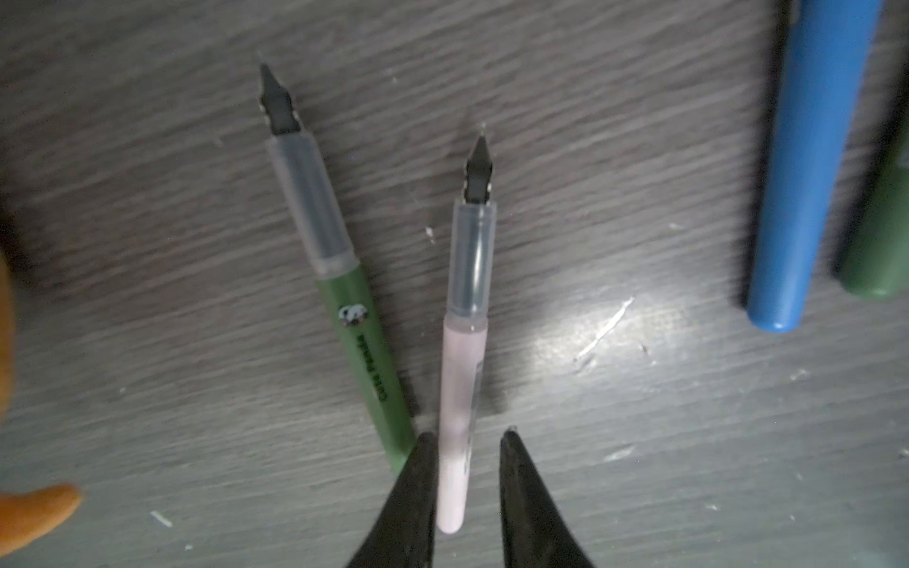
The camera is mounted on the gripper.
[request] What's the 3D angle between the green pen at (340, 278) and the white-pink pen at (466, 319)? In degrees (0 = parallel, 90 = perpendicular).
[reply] 18 degrees
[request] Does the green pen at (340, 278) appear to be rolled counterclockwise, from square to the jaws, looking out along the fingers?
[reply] yes
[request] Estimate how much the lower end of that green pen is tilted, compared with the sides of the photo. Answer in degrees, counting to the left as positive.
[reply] -20
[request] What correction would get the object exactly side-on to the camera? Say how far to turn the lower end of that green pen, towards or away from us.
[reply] turn it towards us by 19 degrees
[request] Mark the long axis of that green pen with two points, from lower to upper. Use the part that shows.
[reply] (410, 464) and (262, 63)
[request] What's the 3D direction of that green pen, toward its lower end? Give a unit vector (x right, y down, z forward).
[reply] (0.24, 0.90, 0.36)
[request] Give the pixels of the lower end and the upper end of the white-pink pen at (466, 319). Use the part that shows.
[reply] (448, 533) and (481, 135)
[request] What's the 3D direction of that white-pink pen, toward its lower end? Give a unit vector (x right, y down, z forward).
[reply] (-0.07, 0.92, 0.38)
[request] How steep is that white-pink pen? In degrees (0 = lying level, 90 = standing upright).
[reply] 2 degrees
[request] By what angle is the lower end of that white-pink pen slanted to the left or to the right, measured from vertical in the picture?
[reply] left by 5 degrees
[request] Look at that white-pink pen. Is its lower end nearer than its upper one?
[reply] no
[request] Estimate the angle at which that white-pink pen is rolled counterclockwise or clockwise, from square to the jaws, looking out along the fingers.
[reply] CW by 4 degrees
